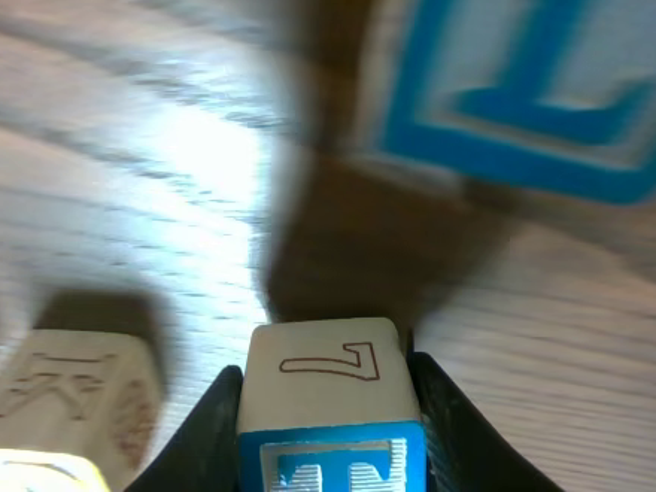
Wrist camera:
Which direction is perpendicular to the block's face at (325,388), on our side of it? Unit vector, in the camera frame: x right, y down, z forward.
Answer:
[-0.07, -0.89, -0.45]
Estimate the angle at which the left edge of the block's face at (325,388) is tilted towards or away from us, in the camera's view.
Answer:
away by 6 deg
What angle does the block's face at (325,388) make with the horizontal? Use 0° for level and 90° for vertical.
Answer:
80 deg
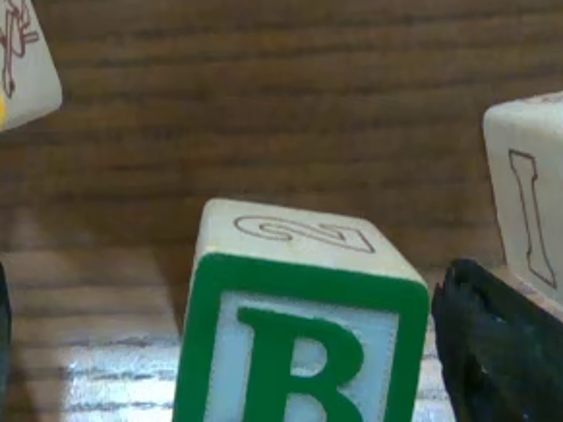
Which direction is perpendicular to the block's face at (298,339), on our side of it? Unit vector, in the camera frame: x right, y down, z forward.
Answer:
[0.07, 0.22, -0.97]
